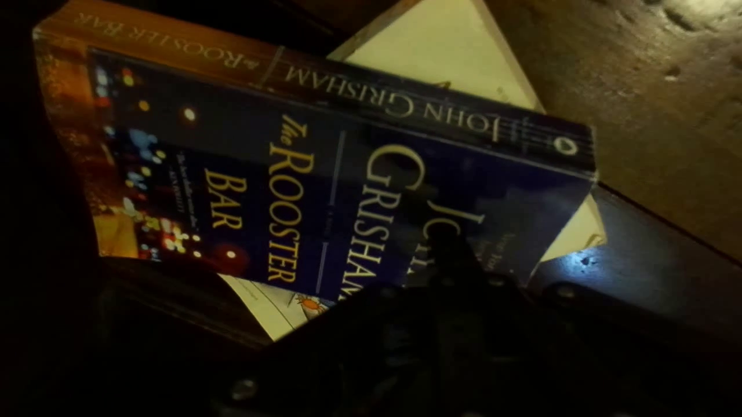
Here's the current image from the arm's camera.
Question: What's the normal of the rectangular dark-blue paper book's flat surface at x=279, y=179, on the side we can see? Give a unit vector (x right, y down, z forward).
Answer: (-0.14, 0.65, -0.75)

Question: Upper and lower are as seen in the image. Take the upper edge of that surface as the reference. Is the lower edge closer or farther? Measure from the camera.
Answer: farther

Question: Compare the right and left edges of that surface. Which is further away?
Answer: the left edge

